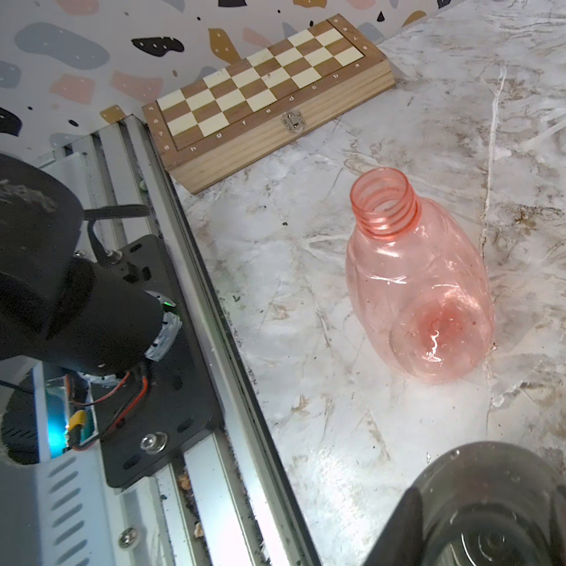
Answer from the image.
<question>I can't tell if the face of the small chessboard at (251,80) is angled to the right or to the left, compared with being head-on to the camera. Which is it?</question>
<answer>Left</answer>
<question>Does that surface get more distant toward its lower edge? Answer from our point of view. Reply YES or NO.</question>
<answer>NO</answer>
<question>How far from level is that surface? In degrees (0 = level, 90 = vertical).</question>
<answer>0 degrees</answer>
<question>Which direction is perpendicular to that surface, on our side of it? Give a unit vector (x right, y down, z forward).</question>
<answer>x=-0.50, y=-0.51, z=-0.70</answer>
